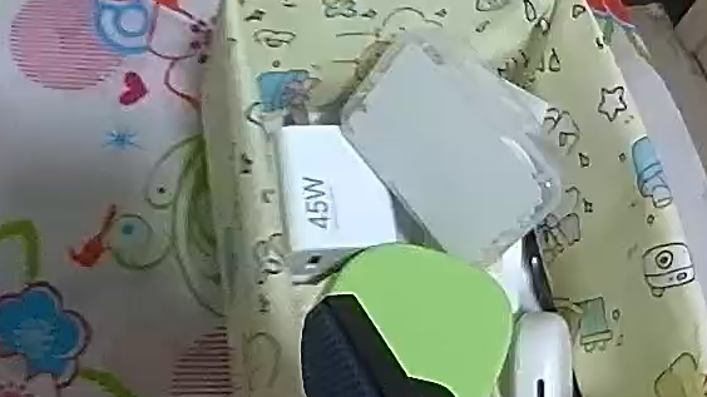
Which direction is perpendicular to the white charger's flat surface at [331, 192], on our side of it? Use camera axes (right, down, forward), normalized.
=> [0.25, -0.44, -0.86]
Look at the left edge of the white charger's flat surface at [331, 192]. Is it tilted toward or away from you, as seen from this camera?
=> toward
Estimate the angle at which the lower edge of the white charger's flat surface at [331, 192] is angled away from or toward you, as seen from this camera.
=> 28 degrees toward
